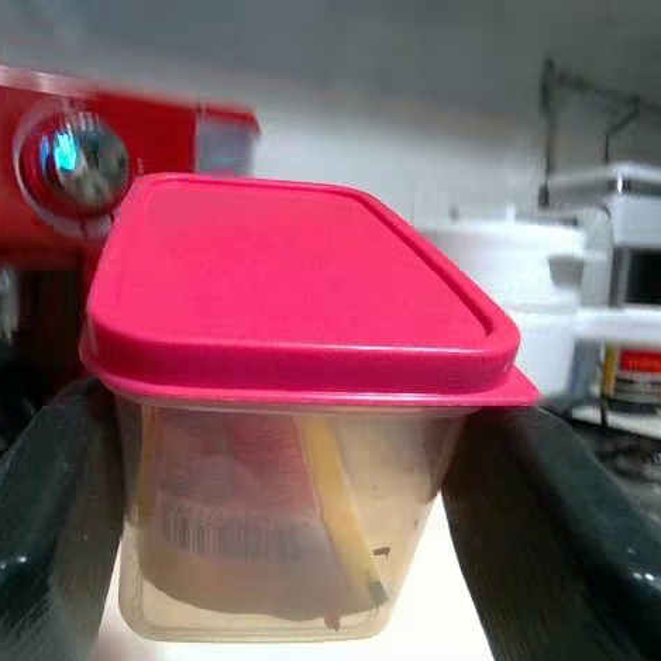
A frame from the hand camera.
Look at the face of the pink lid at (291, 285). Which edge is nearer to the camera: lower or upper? lower
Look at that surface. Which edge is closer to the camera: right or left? left
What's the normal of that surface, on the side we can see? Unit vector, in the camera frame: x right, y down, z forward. [0.15, -0.90, -0.41]
